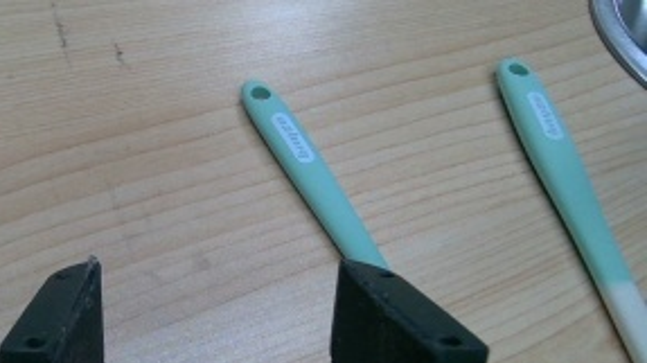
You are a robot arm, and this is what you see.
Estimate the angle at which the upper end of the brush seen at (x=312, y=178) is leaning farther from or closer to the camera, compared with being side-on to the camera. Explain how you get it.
Ends: upper (x=248, y=81); lower (x=377, y=276)
Axis, lower to upper (right, down, forward): [-0.52, -0.78, 0.36]
Result: Farther by 23 degrees
